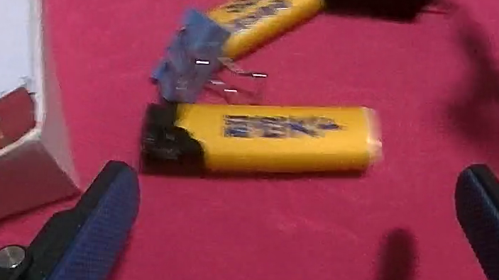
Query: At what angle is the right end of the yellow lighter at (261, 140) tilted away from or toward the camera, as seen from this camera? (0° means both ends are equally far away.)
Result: Away by 1 deg.
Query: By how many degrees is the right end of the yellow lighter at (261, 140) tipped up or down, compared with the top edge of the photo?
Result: 0 deg.
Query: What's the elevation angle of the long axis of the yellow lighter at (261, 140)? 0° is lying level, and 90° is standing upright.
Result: 0 deg.
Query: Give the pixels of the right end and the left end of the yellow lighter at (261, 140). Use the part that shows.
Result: (380, 139) and (141, 137)
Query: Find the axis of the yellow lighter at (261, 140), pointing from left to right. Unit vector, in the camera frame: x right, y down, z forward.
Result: x=1.00, y=0.01, z=-0.01
